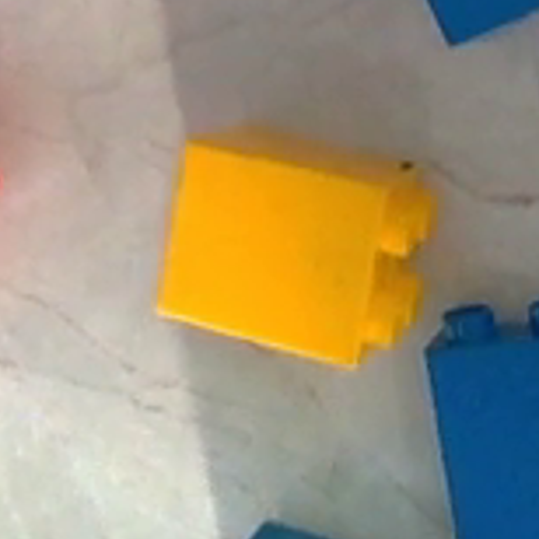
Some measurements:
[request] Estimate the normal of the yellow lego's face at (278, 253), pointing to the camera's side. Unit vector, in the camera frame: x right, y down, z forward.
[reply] x=-0.28, y=0.16, z=-0.95
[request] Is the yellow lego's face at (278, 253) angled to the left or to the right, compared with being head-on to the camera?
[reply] left
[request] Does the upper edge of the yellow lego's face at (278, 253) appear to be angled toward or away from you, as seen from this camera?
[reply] toward
